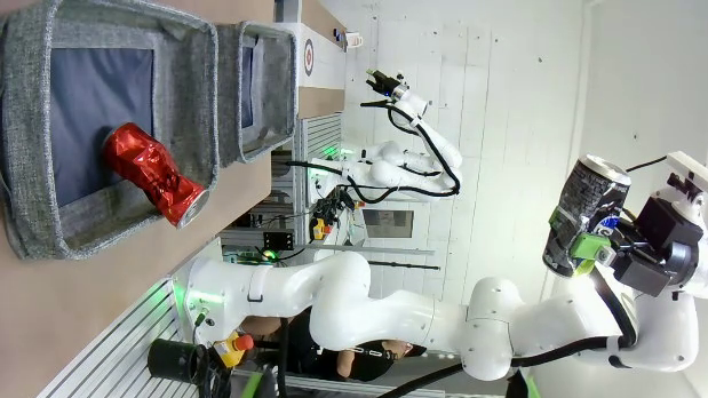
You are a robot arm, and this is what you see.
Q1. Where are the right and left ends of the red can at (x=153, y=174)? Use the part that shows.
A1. (x=197, y=213) and (x=111, y=133)

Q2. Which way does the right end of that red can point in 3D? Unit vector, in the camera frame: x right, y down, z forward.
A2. [0.74, 0.67, 0.08]

